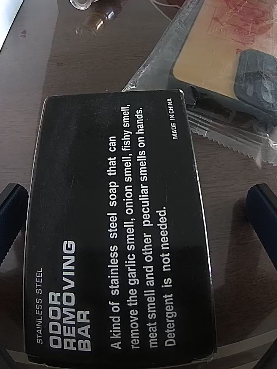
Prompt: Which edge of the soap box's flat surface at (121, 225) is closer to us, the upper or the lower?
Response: the lower edge

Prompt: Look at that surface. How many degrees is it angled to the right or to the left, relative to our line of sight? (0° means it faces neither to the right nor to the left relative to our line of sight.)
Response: 3 degrees to the left

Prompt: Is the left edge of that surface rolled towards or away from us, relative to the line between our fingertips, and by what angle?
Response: 2 degrees away from us

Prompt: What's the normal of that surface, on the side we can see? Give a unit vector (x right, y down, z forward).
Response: x=0.00, y=-0.37, z=-0.93

